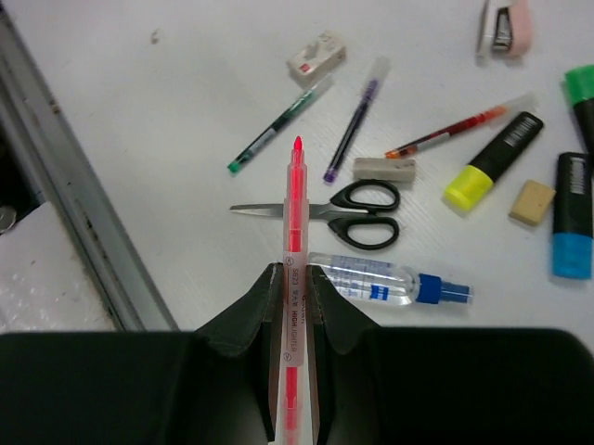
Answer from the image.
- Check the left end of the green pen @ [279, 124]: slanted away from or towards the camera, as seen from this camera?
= Towards the camera.
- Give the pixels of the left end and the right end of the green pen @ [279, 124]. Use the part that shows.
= [229, 170] and [331, 76]
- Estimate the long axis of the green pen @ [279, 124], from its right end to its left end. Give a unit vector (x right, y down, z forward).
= [-0.72, 0.69, -0.08]
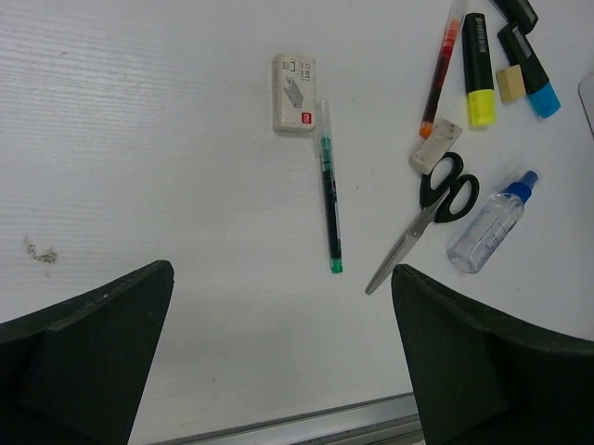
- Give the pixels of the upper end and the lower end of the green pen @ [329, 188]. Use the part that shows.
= [321, 100] and [337, 273]
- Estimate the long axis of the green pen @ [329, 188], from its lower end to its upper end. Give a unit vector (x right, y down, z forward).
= [-0.10, -0.99, -0.07]
